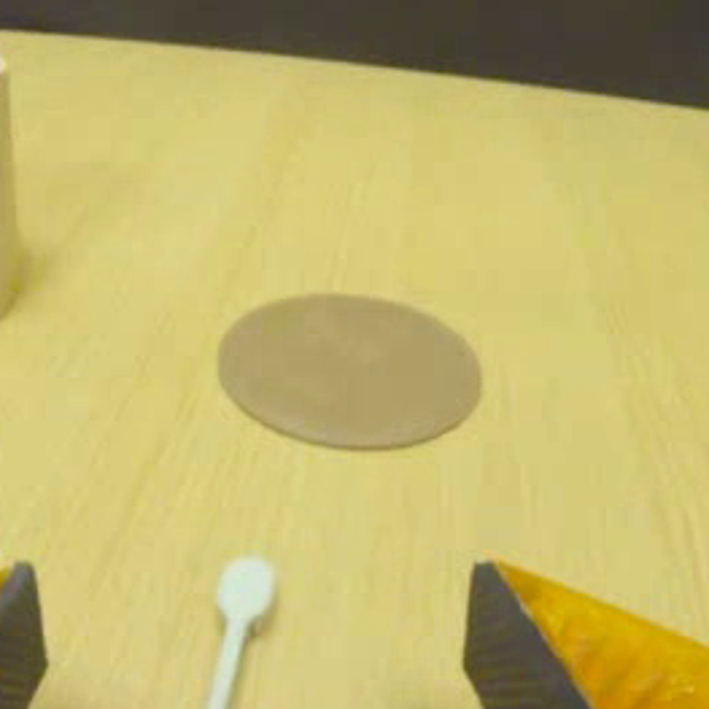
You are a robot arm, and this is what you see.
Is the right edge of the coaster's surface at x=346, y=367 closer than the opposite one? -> no
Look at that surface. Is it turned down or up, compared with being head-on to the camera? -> up
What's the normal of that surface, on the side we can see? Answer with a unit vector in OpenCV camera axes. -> (0.11, -0.80, -0.59)
